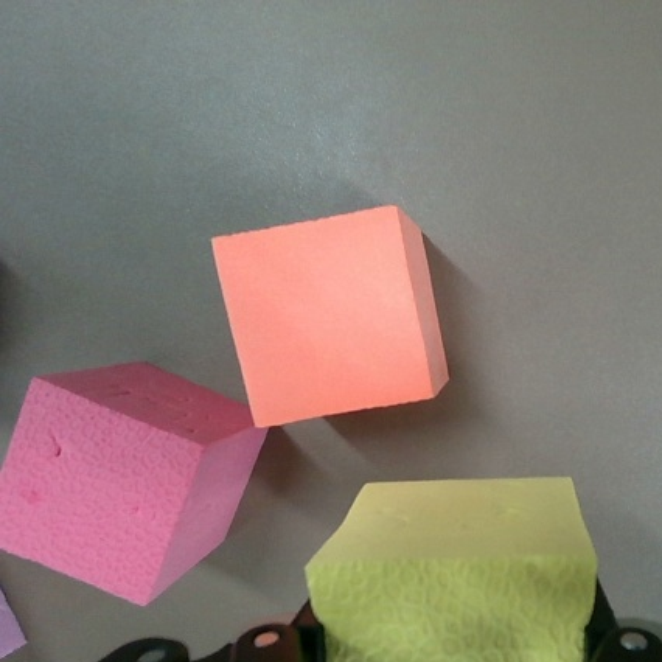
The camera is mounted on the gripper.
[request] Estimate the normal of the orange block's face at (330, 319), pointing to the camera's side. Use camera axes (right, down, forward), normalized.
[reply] [-0.27, 0.02, -0.96]
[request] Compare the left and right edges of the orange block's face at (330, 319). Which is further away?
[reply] left
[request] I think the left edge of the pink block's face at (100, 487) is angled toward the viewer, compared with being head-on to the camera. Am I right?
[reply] no
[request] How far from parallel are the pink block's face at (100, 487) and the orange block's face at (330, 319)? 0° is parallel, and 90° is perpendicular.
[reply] 2°
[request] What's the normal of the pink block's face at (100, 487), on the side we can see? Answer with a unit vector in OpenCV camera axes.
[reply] [-0.27, 0.00, -0.96]
